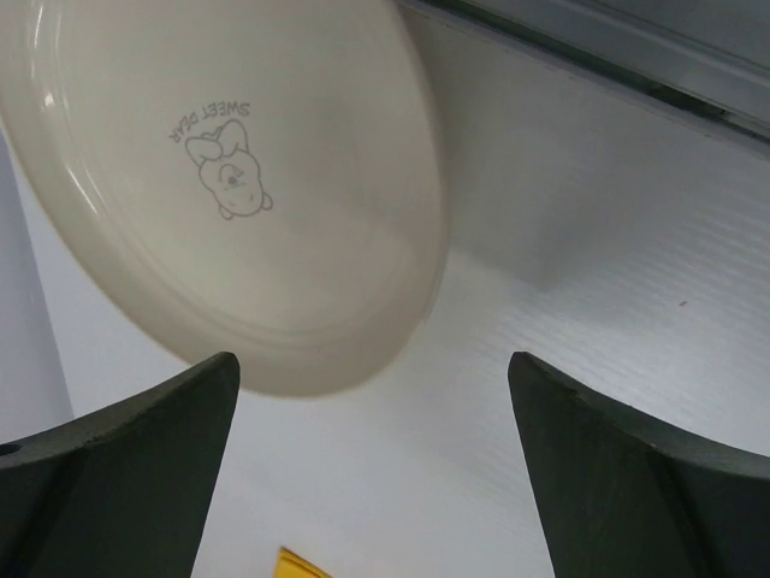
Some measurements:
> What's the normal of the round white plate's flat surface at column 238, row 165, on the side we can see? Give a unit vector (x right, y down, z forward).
x=-0.43, y=0.49, z=-0.76
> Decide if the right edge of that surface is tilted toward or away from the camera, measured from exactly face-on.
toward the camera
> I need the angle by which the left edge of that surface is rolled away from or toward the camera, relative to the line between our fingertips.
away from the camera by 26°
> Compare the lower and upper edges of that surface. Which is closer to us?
the upper edge
